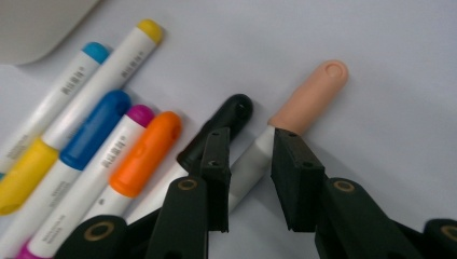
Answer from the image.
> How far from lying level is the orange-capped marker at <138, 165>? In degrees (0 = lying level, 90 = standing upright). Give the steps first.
Ends: upper <175, 114>; lower <94, 226>
Axis, lower to upper (right, down, forward): x=0.57, y=-0.82, z=0.10
Up: x=-0.13, y=-0.19, z=-0.97
Result: 1 degree
